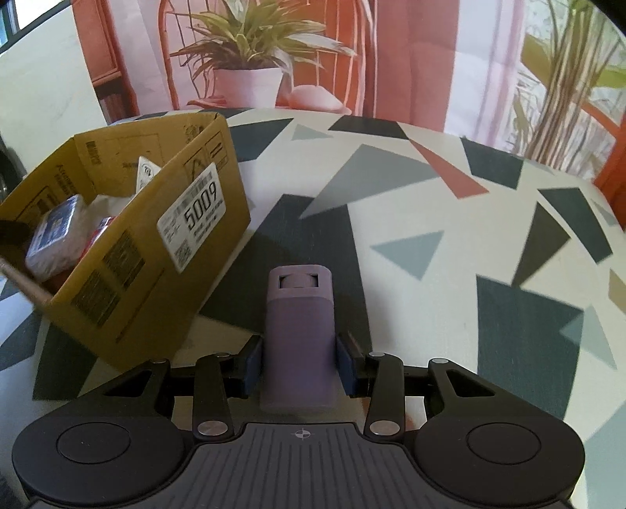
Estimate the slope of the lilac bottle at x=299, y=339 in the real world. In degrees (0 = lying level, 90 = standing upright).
9 degrees

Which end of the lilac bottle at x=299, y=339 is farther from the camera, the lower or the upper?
The upper end

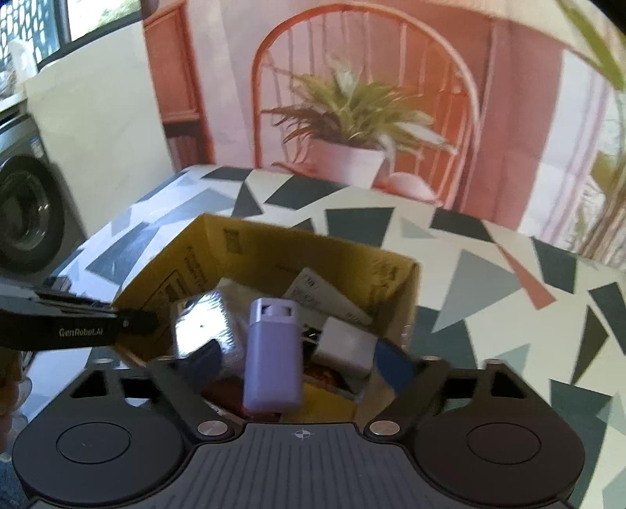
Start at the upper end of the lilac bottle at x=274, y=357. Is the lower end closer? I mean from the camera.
Yes

